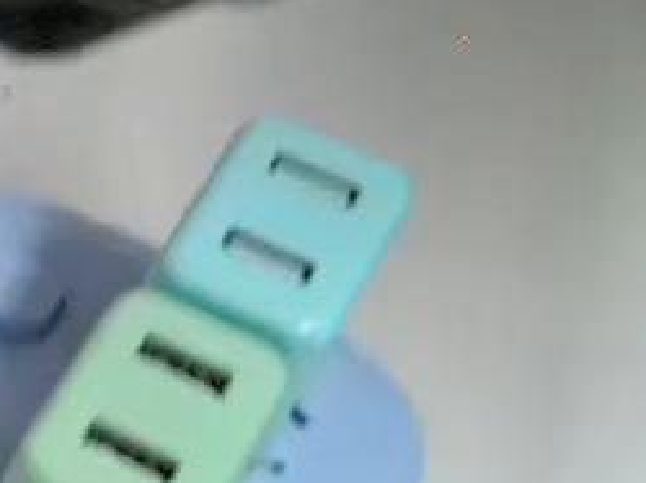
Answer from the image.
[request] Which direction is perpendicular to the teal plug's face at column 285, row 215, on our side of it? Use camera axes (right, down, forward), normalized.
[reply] [0.33, -0.62, -0.71]
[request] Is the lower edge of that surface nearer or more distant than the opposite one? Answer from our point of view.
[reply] nearer
